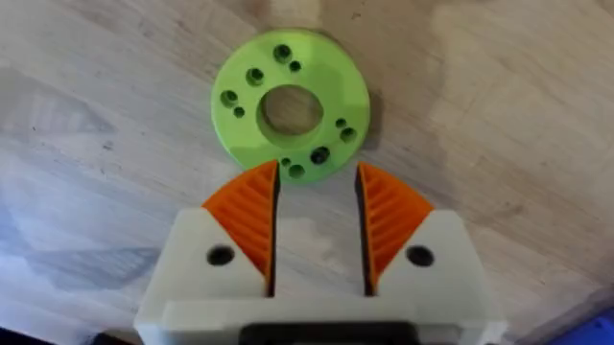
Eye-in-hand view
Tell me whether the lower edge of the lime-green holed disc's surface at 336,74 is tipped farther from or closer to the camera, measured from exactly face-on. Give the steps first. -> Normal (right, down, forward): (0.00, 0.50, -0.87)
Result: farther from the camera
